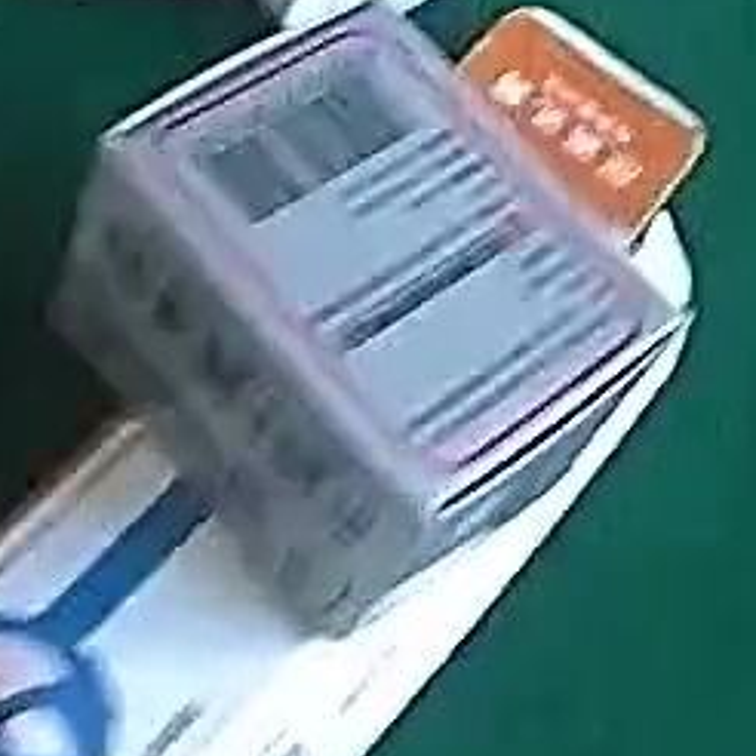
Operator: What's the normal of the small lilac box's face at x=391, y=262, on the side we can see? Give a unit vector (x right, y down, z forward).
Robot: [0.23, -0.37, -0.90]
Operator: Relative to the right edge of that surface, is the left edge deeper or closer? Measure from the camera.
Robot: closer
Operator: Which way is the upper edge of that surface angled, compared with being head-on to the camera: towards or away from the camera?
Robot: away
